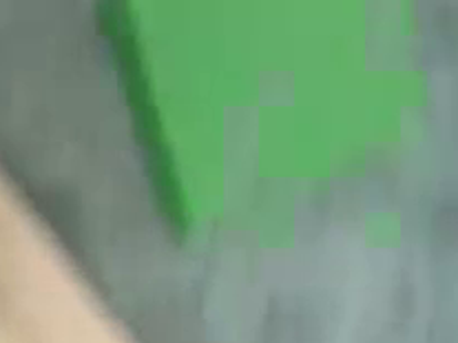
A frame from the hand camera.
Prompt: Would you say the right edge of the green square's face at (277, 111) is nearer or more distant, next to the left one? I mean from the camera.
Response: more distant

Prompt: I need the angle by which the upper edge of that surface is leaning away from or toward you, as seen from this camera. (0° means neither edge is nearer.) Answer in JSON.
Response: {"direction": "toward", "degrees": 6}

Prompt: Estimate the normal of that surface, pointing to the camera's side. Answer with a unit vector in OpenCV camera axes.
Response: x=0.45, y=0.14, z=-0.88

